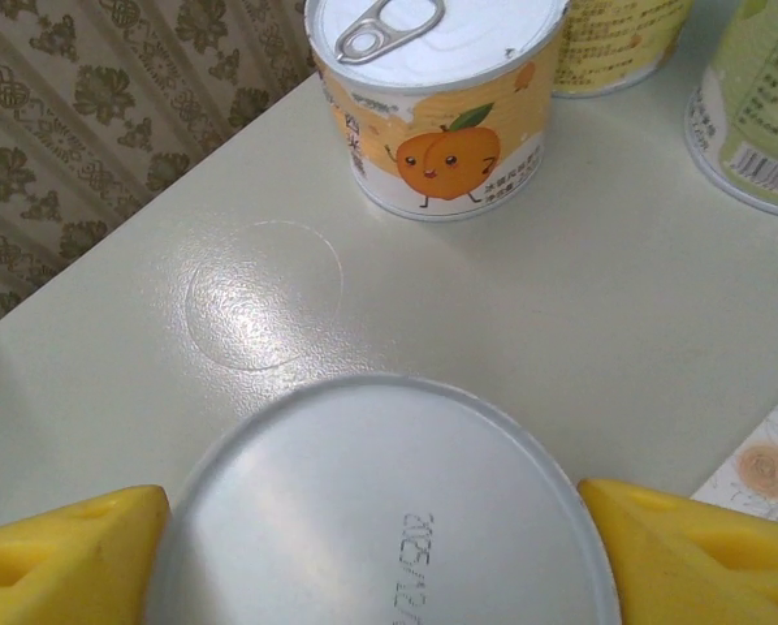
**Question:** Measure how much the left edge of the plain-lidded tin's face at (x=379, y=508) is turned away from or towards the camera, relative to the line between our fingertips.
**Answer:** 5° away.

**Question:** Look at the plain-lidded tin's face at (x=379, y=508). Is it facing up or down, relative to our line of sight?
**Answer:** Up.

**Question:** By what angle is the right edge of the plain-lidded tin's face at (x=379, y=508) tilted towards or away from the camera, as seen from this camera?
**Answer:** 4° towards.

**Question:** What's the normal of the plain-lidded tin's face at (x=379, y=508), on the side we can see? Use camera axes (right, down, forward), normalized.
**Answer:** [-0.06, -0.57, -0.82]

